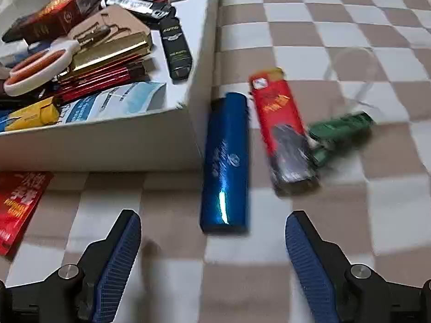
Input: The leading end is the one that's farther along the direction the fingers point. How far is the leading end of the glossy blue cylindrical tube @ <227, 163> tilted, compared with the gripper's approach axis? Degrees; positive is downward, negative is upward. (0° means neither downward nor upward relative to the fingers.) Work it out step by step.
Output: Ends: upper <230, 92>; lower <223, 233>
Axis, lower to upper (right, down, forward): (0.06, -0.88, 0.46)
Fingers: (0.00, -0.32, 0.95)
Result: -44
